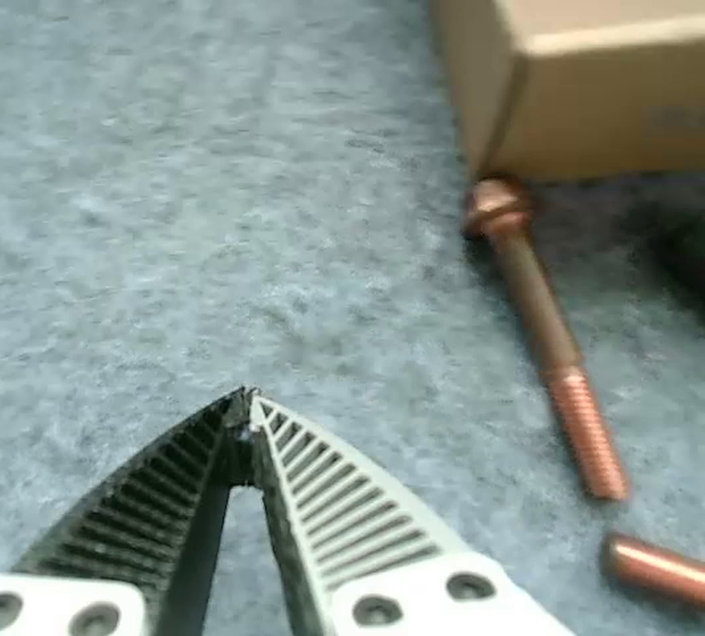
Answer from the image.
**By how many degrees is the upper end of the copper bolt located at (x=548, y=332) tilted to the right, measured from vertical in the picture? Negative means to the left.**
-21

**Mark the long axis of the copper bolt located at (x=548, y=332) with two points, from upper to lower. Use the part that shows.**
(x=487, y=178) and (x=614, y=500)

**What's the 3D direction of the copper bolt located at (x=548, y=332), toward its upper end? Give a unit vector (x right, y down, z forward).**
[-0.30, -0.94, 0.15]

